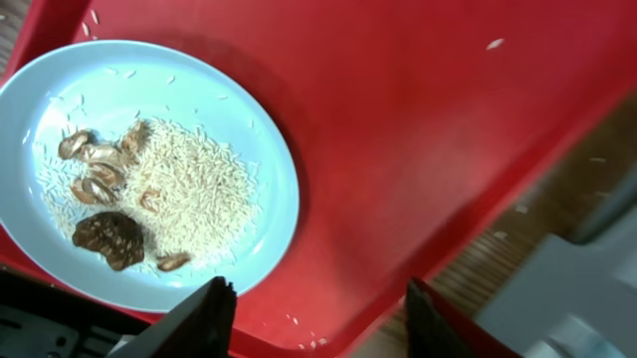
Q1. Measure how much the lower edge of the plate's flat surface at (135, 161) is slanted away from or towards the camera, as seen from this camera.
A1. 20° away

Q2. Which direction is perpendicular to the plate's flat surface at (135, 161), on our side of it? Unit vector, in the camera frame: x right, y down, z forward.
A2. x=0.09, y=0.36, z=-0.93

